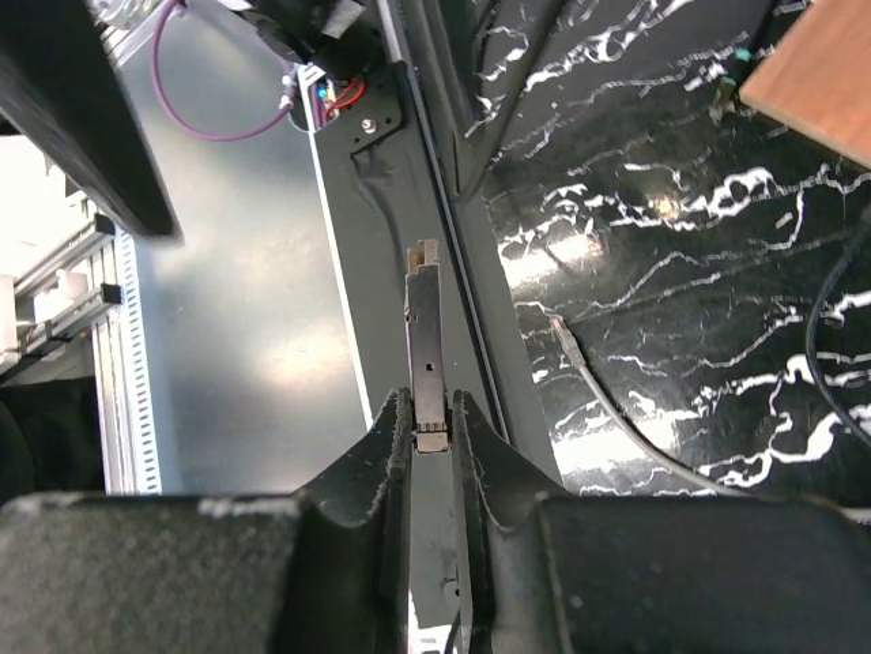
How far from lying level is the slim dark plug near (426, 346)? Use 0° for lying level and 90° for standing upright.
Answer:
29°.
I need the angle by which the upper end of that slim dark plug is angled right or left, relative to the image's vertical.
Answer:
3° left.
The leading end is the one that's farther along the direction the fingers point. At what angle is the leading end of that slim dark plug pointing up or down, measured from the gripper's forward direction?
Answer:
68° up.
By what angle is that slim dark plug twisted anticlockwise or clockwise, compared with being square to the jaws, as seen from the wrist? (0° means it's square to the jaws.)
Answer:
2° anticlockwise.
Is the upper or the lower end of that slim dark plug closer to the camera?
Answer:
Upper.
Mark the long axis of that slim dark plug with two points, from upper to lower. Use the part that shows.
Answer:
(421, 240) and (432, 453)
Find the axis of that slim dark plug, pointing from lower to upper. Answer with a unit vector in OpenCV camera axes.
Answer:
x=-0.04, y=-0.89, z=-0.45
